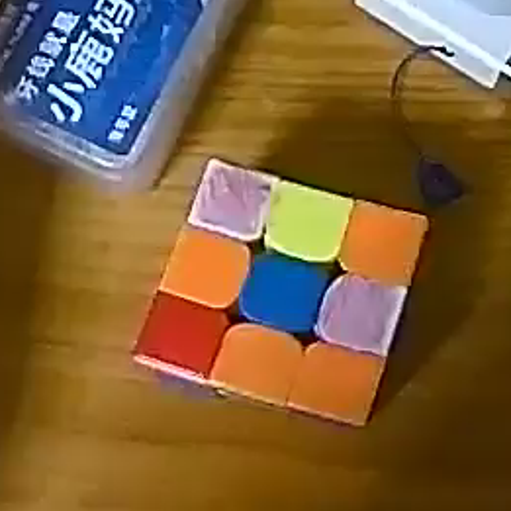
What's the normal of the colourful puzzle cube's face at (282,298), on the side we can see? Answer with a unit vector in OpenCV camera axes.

(-0.03, -0.19, -0.98)

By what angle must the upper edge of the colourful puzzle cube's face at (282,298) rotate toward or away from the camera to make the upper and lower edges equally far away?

Turn it 9° toward the camera

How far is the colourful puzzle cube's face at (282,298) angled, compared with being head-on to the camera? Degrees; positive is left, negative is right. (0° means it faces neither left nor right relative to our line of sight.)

1

